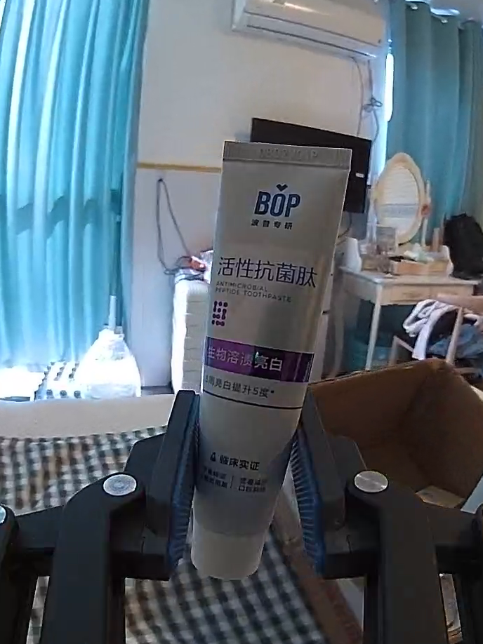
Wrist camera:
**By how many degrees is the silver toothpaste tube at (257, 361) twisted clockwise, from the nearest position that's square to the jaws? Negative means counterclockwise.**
9

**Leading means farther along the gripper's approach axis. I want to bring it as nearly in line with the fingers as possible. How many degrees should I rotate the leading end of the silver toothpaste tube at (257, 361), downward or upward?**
Turn it down by 74 deg

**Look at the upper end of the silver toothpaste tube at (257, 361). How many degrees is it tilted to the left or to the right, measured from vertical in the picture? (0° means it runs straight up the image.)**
Right by 9 deg

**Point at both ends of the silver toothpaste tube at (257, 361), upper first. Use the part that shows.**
(291, 140) and (218, 579)

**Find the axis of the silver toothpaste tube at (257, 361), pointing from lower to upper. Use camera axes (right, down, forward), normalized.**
(0.16, -0.99, -0.05)

